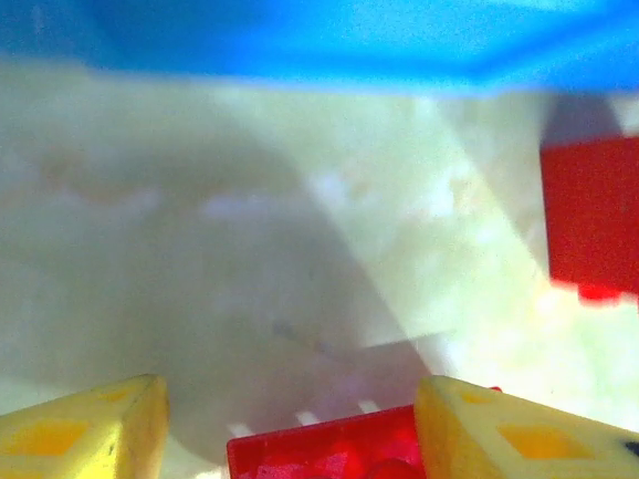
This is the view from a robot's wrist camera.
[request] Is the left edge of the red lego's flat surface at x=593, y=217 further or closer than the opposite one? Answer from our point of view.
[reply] Further
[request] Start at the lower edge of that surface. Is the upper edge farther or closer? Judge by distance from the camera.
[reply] Closer
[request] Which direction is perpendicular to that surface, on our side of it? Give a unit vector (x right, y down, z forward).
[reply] [-0.94, 0.15, -0.32]
